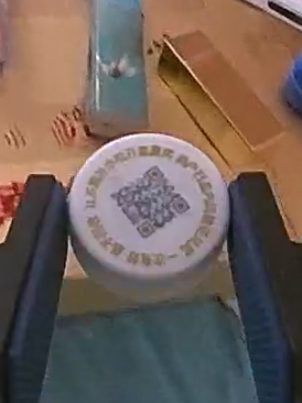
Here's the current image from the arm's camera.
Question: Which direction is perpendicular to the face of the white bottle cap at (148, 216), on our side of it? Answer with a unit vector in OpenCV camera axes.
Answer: (0.02, -0.40, -0.91)

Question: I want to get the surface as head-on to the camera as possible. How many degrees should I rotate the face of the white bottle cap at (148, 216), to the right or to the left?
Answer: turn it 1° left

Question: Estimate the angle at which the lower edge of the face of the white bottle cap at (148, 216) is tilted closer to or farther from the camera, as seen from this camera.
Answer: 22° closer

